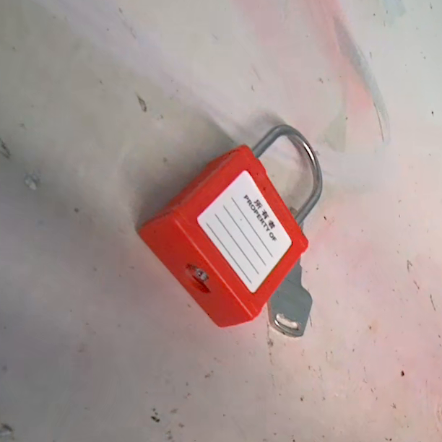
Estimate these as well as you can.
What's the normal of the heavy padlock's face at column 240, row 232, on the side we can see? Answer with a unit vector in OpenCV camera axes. (0.59, -0.27, -0.76)
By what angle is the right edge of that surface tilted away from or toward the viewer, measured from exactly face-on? 39 degrees away from the viewer
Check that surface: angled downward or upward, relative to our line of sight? upward
